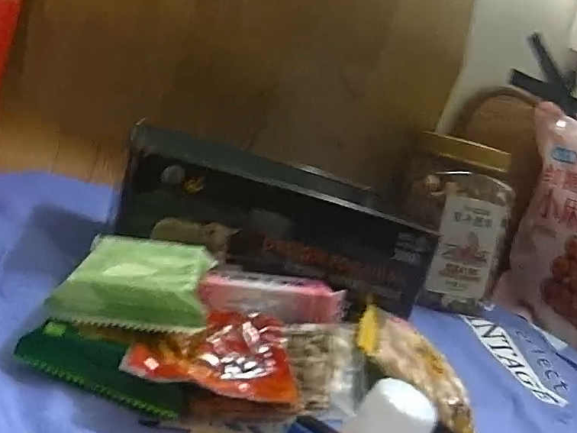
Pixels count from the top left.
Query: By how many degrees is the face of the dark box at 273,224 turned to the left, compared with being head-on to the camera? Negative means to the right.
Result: -15
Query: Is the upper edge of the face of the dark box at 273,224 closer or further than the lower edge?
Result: closer
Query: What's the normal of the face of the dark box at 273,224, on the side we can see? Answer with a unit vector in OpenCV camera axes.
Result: x=0.27, y=0.25, z=-0.93
